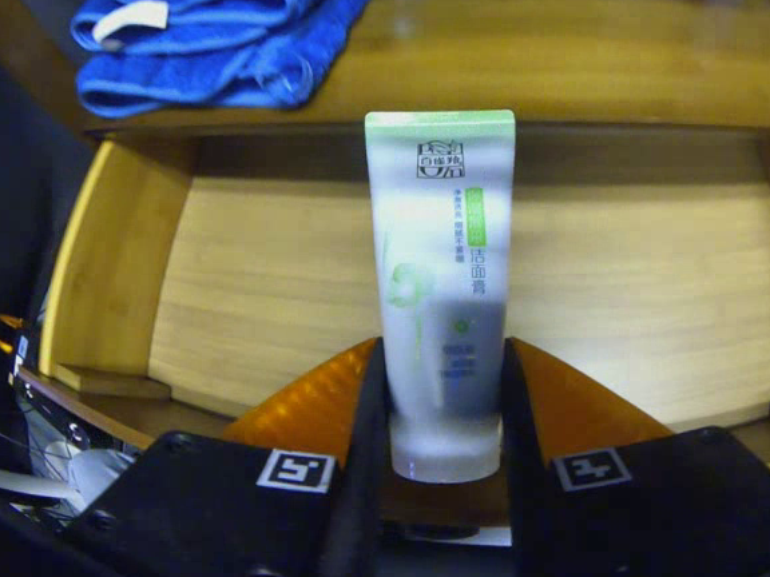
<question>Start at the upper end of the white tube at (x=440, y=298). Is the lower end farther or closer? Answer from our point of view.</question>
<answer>Farther.</answer>
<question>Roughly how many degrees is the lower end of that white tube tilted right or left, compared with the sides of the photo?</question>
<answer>1 deg right.</answer>
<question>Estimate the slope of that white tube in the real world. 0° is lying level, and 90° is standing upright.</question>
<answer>24 deg.</answer>
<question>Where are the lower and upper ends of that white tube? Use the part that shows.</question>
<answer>(x=443, y=482) and (x=439, y=111)</answer>
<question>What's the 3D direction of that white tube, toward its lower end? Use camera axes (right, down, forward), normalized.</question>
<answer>(0.02, 0.96, 0.27)</answer>
